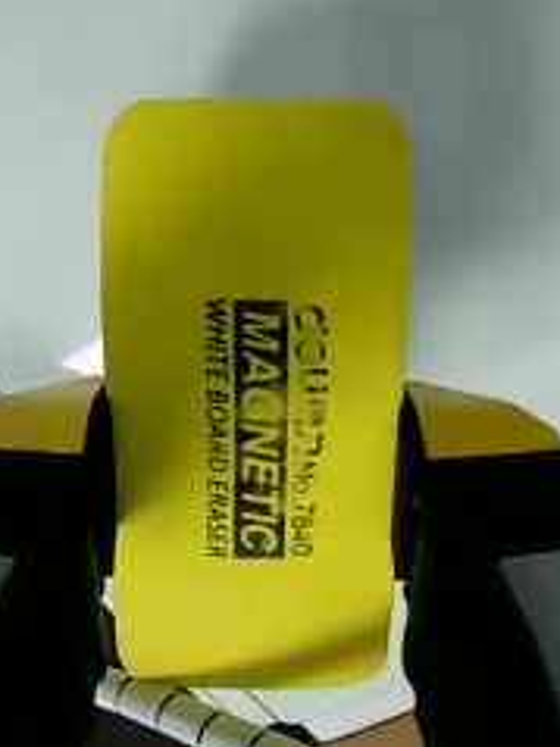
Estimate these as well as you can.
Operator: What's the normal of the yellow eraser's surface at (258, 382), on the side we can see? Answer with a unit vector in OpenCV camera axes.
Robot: [0.05, 0.19, -0.98]
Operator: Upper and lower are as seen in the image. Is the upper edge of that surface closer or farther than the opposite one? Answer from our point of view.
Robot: closer
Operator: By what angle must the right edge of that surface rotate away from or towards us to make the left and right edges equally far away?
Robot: turn it towards us by 1°
